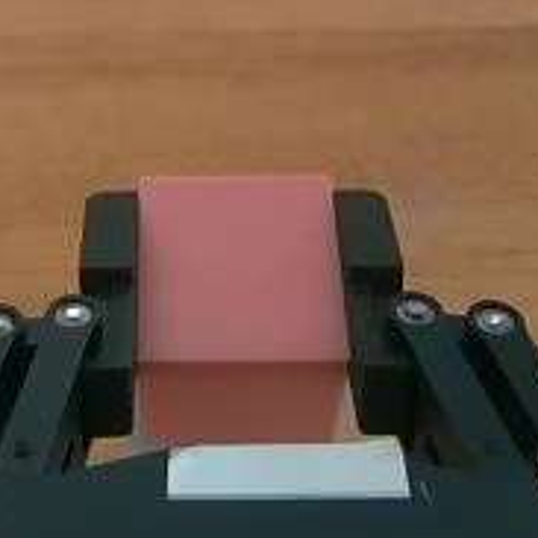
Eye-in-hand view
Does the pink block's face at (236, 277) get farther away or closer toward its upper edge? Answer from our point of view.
Farther away

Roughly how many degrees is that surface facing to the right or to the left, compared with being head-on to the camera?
0°

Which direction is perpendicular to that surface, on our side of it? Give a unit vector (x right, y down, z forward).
[0.03, -0.50, -0.87]

